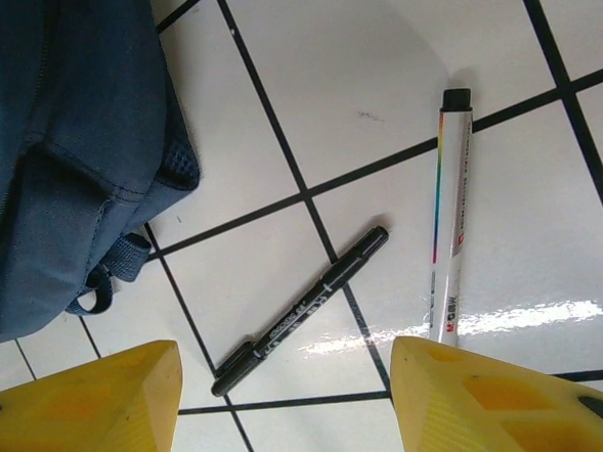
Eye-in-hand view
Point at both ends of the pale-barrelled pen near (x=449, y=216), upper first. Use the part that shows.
(x=457, y=88) and (x=441, y=343)
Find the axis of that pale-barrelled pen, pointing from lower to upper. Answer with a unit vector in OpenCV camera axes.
[-0.04, -0.95, -0.31]
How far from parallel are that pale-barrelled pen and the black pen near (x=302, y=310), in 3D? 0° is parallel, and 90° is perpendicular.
42°
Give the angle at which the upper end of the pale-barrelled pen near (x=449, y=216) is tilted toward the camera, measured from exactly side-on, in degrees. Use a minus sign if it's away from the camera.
18
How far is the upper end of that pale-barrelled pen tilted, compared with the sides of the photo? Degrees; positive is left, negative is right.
-4
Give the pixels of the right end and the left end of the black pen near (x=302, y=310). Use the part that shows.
(x=386, y=230) and (x=212, y=393)
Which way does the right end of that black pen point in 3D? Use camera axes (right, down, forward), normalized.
[0.59, -0.65, -0.48]
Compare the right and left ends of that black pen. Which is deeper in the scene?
left
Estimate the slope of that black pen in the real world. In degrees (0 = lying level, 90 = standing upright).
0°
